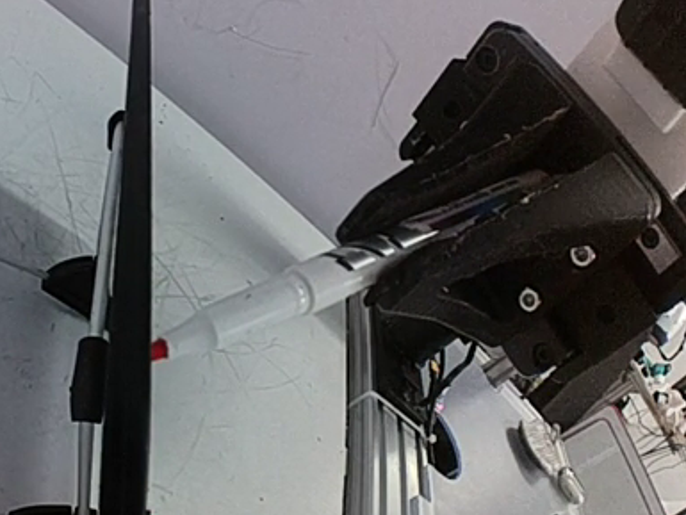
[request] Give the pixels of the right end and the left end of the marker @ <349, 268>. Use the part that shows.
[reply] <543, 170> and <151, 355>
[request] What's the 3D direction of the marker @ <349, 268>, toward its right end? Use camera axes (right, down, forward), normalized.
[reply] x=0.80, y=-0.36, z=0.48
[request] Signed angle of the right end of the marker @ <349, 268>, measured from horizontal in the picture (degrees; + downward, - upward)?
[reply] -25
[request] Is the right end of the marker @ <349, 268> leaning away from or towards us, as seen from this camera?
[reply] Away from us.
